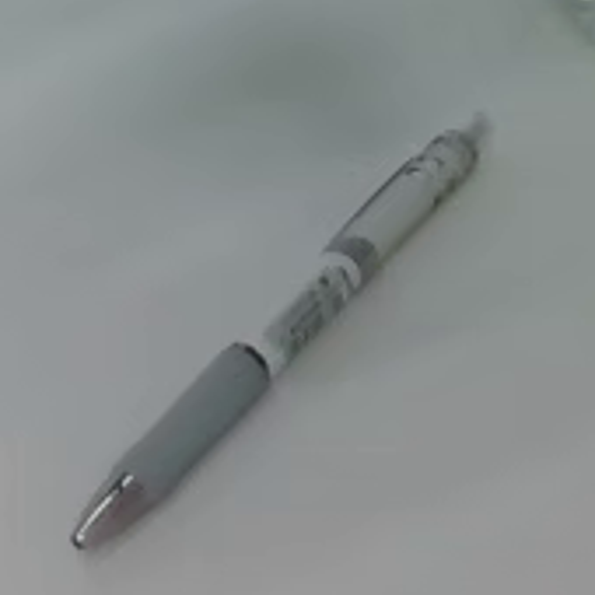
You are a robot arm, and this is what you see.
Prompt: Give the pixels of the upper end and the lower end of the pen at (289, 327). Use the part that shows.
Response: (486, 119) and (80, 549)

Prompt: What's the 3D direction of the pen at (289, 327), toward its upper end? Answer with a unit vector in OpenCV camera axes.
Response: (0.57, -0.59, 0.56)

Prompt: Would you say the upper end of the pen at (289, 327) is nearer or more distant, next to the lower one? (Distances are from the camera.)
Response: More distant

